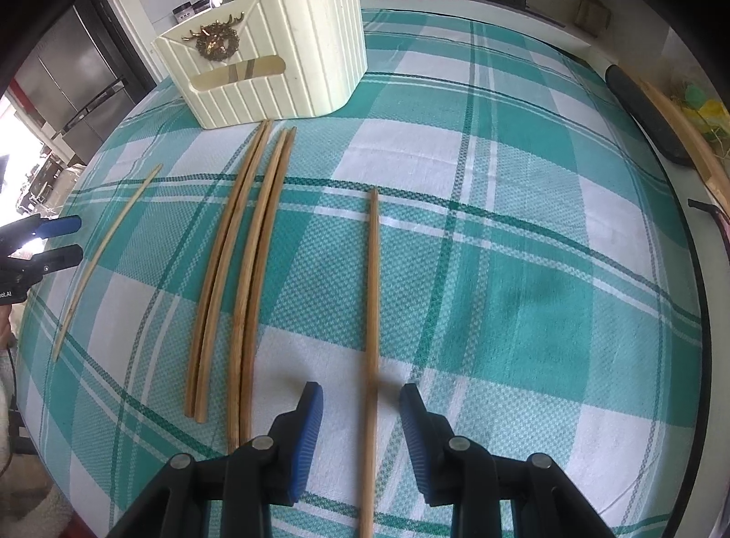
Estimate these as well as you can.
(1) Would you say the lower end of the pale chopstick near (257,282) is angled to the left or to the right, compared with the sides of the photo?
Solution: left
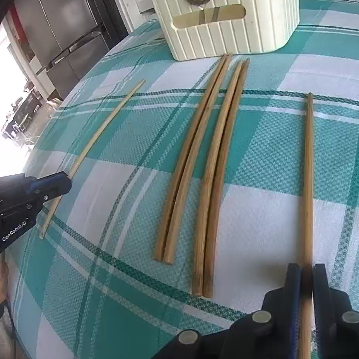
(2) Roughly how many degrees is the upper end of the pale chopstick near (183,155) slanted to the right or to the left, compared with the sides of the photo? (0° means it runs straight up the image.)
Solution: 18 degrees right
